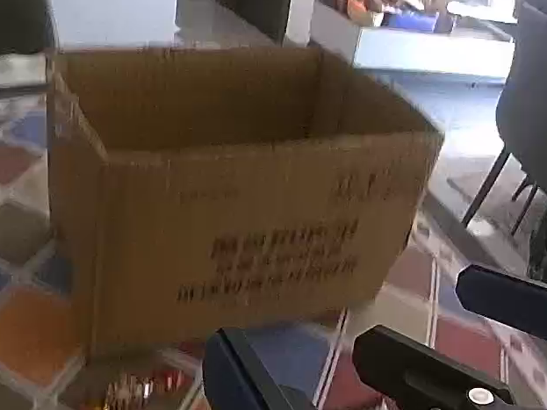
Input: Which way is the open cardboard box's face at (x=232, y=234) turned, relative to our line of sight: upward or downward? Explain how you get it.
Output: Normal (right, down, forward): (0.45, 0.61, -0.65)
Result: Down
